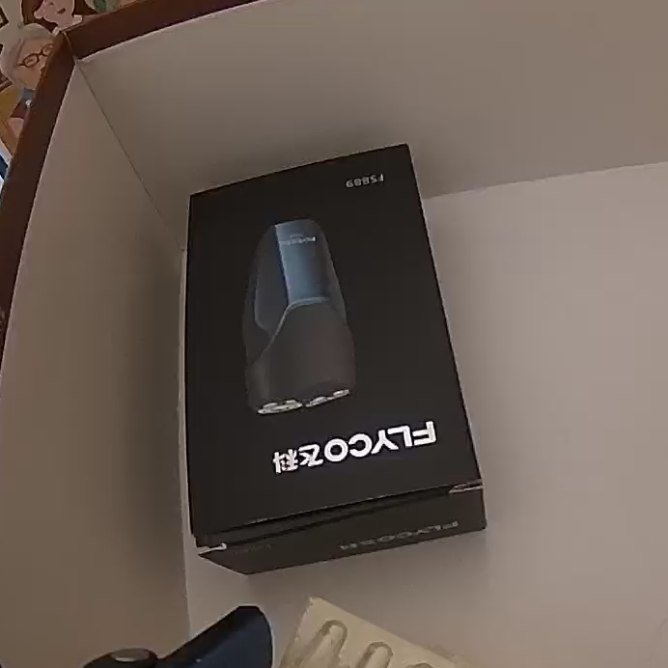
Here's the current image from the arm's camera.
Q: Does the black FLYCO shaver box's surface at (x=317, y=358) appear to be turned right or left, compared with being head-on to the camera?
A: left
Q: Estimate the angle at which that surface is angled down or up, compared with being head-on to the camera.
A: 31° up
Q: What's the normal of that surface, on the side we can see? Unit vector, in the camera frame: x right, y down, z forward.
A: x=-0.20, y=-0.53, z=-0.83
